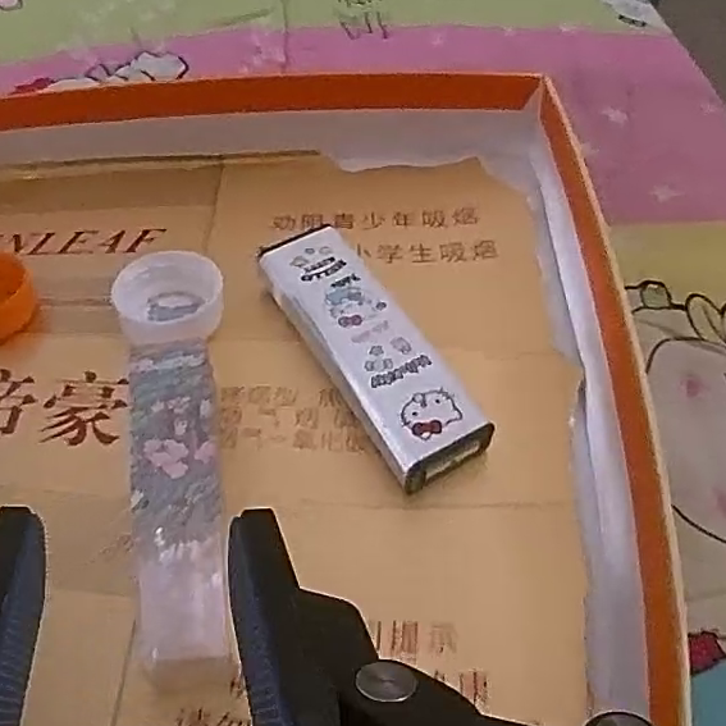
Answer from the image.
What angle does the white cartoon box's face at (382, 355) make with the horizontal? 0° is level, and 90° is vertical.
3 deg.
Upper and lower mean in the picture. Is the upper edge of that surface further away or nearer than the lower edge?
Further away.
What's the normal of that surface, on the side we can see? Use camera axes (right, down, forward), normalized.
x=0.00, y=-0.57, z=-0.82
